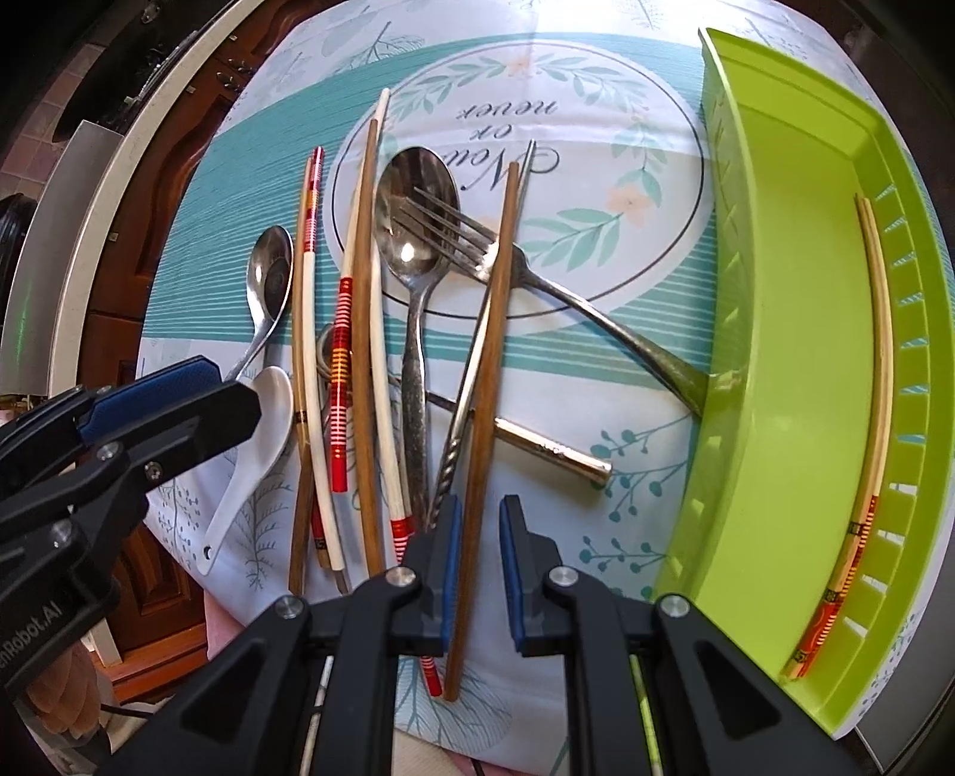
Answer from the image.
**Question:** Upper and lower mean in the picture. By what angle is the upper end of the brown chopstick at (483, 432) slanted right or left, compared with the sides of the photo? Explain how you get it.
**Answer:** Ends: upper (514, 161); lower (450, 701)
Result: 7° right

